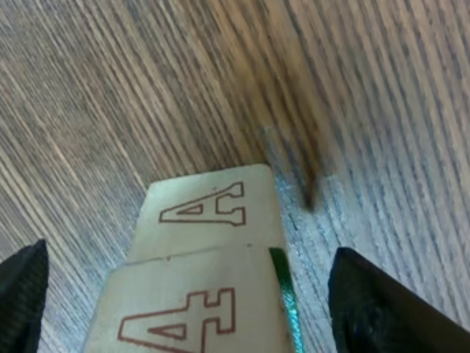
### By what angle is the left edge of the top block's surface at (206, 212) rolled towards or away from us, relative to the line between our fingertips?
away by 14°

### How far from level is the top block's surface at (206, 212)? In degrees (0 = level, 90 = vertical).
89°

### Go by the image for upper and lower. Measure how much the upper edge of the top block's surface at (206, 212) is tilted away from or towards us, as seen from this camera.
away by 56°

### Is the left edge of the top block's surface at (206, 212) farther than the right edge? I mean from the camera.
yep

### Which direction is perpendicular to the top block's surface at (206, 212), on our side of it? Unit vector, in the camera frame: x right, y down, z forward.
(-0.20, -0.85, -0.49)

